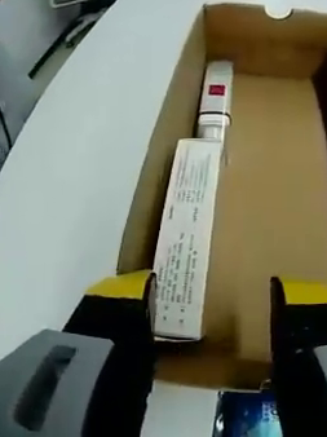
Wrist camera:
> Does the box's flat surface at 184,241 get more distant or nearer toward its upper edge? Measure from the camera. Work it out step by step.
Normal (right, down, forward): x=-0.16, y=-0.37, z=-0.91
Result: more distant
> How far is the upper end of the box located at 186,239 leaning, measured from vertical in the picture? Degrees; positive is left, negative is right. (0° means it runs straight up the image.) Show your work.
Ends: upper 198,138; lower 175,339
Result: -7
